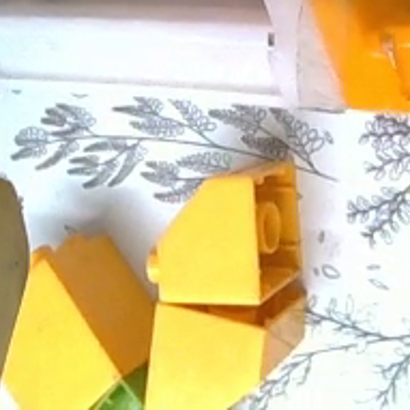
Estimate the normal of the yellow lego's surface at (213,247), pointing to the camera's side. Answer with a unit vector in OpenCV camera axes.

[-0.45, 0.15, -0.88]

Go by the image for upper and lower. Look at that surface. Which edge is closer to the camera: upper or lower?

the upper edge

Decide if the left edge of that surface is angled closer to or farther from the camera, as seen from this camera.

farther from the camera

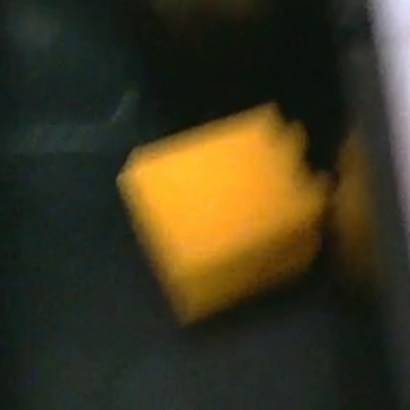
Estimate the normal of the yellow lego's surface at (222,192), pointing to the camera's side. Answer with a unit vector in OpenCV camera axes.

[-0.04, -0.44, -0.90]

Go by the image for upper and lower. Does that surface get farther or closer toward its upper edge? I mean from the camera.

farther

